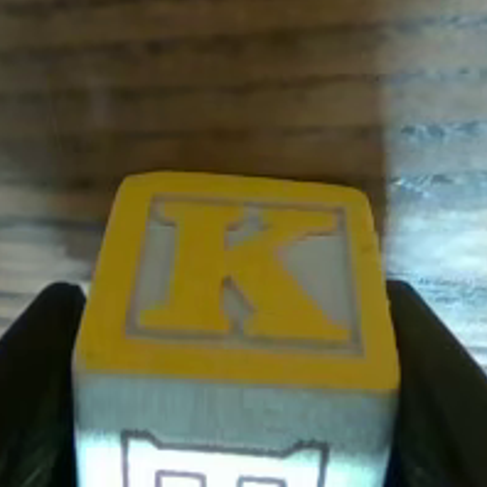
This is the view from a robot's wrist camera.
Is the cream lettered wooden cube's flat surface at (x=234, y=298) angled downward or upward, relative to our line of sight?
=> Upward
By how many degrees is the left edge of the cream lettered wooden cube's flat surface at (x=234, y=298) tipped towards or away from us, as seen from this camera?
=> 1° towards us
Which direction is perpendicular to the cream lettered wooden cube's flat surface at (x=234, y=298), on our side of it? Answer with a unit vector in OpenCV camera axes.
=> [0.02, -0.67, -0.74]
